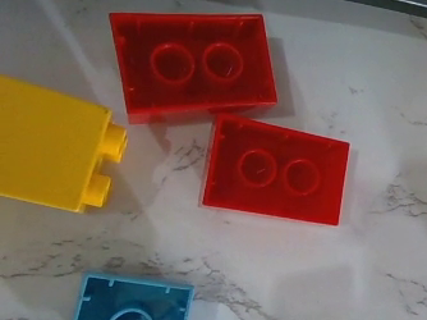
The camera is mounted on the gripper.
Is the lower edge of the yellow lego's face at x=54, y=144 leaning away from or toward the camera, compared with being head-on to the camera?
Toward

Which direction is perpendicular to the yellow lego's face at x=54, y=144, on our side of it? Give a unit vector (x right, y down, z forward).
x=0.13, y=-0.13, z=-0.98

